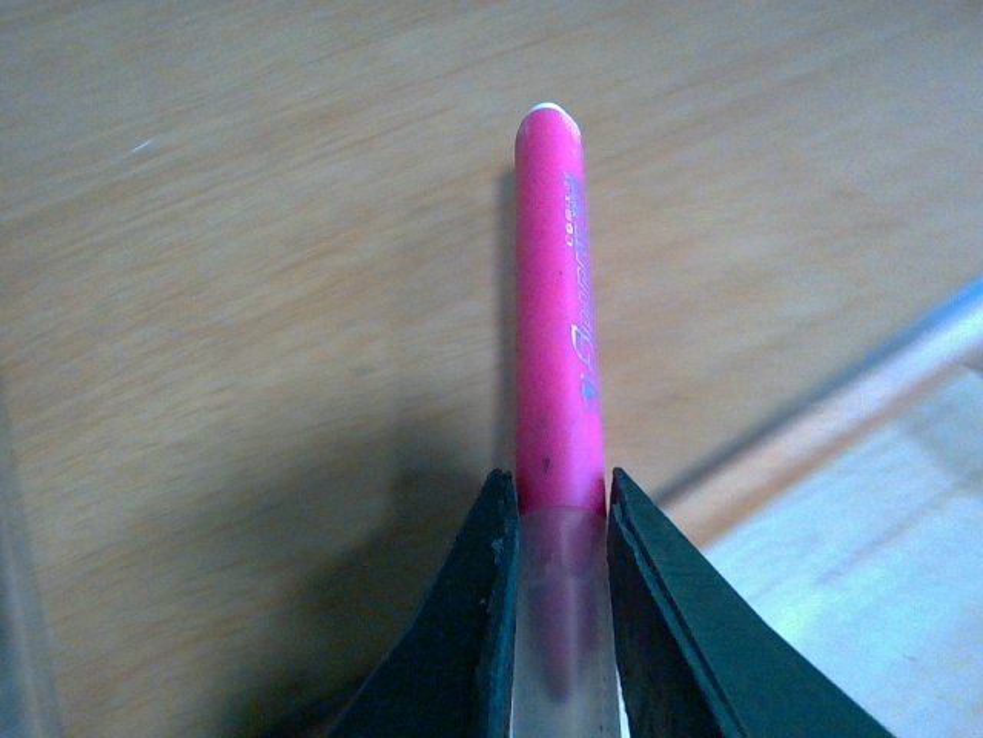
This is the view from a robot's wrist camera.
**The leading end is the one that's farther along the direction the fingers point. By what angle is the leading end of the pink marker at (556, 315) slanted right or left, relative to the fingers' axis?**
0°.

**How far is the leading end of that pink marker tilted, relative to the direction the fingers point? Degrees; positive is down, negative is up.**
-31

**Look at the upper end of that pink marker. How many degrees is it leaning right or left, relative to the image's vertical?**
3° left.

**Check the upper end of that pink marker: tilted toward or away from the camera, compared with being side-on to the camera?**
Away.

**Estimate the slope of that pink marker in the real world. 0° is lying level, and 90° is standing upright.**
4°.

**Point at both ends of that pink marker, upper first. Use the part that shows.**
(545, 103) and (565, 515)

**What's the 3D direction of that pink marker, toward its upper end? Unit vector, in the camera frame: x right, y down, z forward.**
(0.01, -0.87, 0.50)

